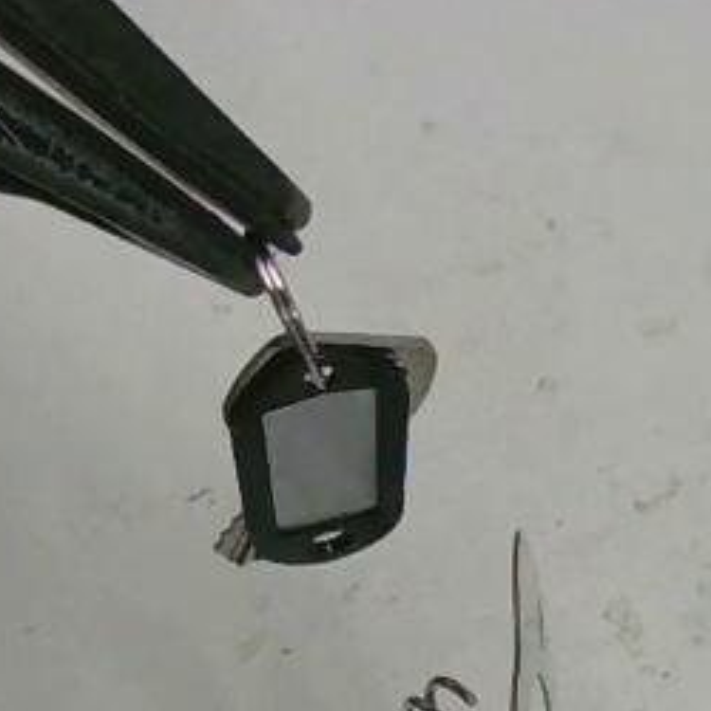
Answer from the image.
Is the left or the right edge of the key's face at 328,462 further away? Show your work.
Normal (right, down, forward): (0.22, 0.60, -0.77)
Result: right

